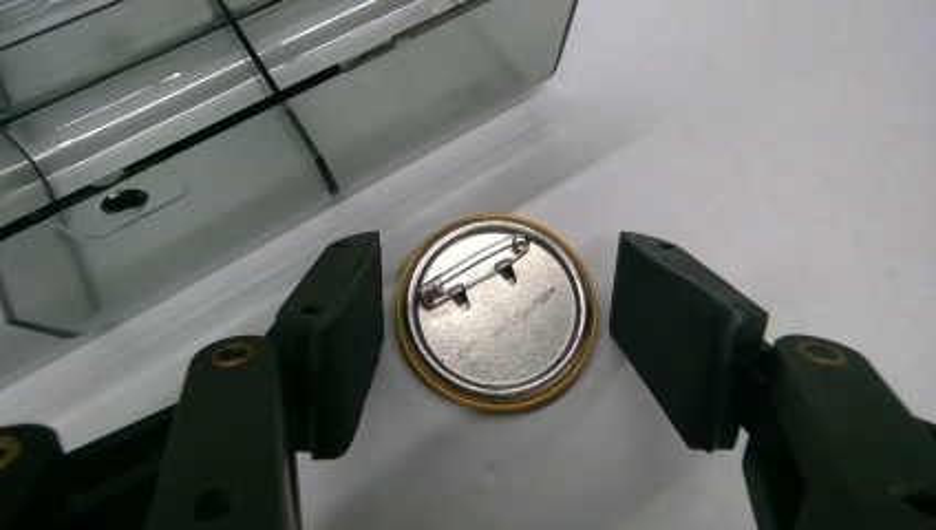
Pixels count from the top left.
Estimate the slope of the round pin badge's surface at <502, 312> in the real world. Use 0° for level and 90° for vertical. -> 1 degree
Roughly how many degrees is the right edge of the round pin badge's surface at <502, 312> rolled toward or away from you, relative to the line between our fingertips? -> 2 degrees away
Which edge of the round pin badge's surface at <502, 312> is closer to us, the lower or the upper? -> Lower
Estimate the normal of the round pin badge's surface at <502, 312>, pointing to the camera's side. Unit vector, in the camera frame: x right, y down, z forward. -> [0.04, -0.33, -0.94]
